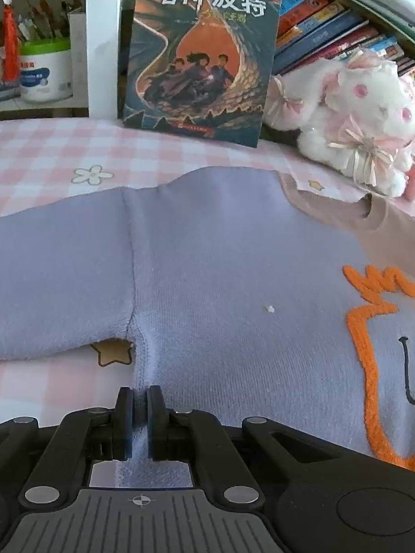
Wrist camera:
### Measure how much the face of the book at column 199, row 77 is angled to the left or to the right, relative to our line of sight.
to the left by 9°

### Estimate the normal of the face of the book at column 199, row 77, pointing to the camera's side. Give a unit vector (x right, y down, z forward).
(-0.15, 0.49, -0.86)

